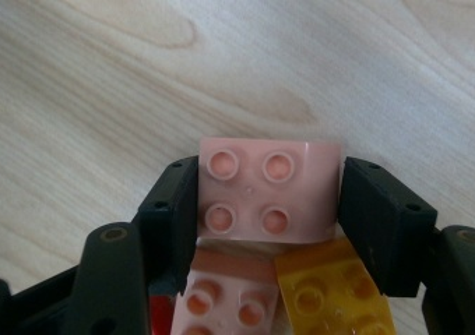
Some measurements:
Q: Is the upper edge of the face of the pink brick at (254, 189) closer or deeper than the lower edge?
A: closer
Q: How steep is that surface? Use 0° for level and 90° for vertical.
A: 3°
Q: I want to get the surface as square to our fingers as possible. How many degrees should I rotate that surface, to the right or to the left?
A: turn it to the right by 6°
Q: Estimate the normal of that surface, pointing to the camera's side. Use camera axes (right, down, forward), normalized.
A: x=-0.10, y=0.08, z=-0.99
